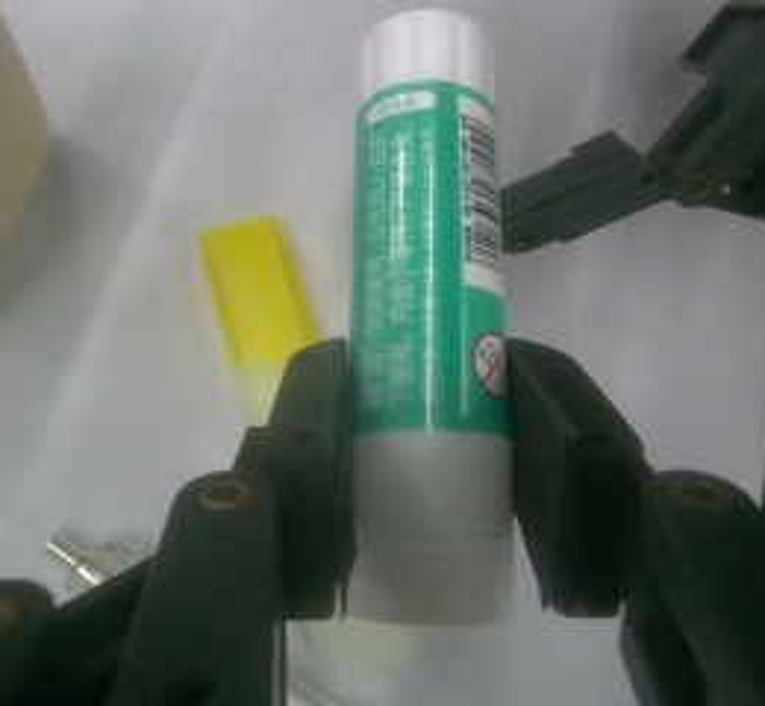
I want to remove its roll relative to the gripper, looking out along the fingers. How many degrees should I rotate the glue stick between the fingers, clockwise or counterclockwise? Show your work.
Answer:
Ends: upper (424, 10); lower (433, 622)
Axis, lower to upper (right, down, forward): x=0.00, y=-0.98, z=0.20
Fingers: x=-0.03, y=-0.30, z=0.95
Result: 0 degrees
